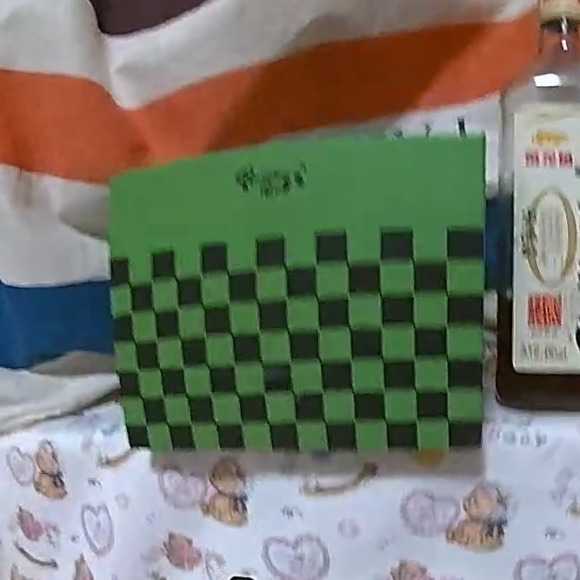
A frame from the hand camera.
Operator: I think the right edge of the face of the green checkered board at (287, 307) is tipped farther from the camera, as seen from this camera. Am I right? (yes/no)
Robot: No.
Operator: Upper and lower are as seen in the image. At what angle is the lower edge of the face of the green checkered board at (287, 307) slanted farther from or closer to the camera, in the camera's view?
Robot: Farther by 6°.
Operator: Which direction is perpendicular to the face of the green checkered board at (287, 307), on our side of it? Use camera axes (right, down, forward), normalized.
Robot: x=-0.30, y=0.06, z=-0.95
